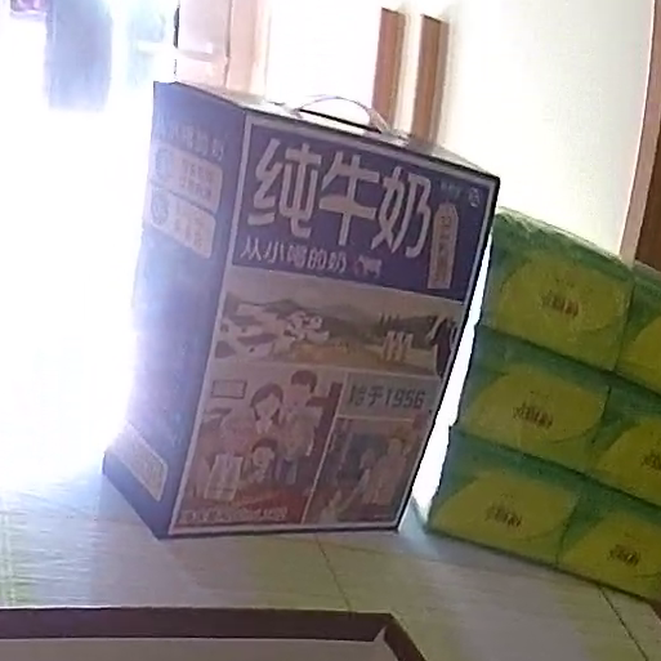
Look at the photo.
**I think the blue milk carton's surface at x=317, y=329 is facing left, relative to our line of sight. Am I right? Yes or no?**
No.

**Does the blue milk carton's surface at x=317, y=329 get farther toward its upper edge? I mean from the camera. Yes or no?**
No.

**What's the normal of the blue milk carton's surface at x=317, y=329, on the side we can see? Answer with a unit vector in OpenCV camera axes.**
x=0.59, y=0.39, z=-0.71

